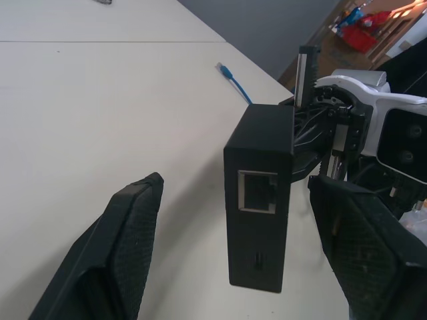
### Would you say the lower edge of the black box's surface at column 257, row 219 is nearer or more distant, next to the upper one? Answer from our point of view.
more distant

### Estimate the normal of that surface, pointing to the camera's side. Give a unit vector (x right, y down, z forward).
[-0.19, 0.39, -0.90]

